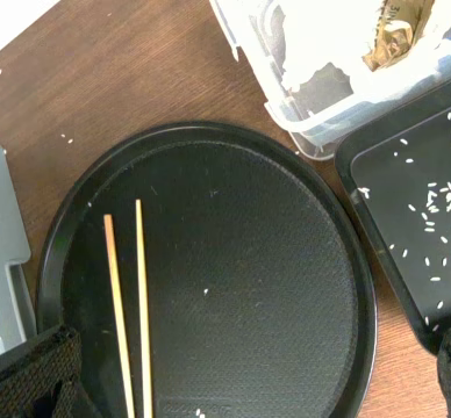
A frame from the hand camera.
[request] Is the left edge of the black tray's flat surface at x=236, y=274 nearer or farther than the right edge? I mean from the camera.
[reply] Farther
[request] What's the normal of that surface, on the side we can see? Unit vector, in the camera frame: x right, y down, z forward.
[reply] x=-0.40, y=-0.07, z=-0.91
